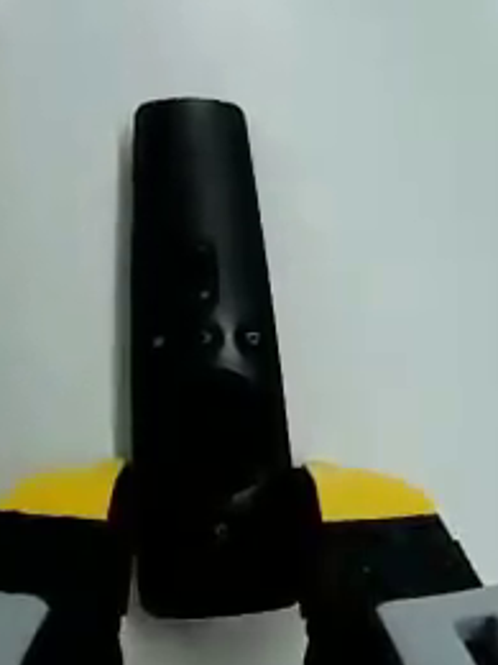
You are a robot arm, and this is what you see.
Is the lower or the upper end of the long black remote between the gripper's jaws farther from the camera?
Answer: the upper end
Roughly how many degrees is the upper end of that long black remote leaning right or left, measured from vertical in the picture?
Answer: 3° left
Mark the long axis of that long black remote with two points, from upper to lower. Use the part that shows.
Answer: column 190, row 99 and column 219, row 616
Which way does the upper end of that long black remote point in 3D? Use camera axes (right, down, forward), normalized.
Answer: x=-0.09, y=-0.94, z=0.34
